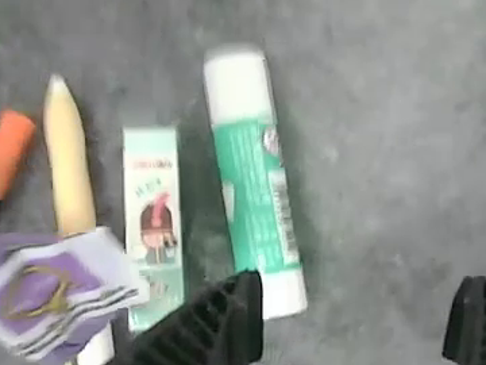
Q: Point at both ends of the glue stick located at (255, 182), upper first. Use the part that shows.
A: (225, 47) and (285, 315)
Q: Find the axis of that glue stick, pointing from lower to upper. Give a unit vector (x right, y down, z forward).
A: (-0.21, -0.96, 0.16)
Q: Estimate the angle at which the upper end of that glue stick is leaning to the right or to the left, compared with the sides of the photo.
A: left by 12 degrees
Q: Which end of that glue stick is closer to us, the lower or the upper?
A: lower
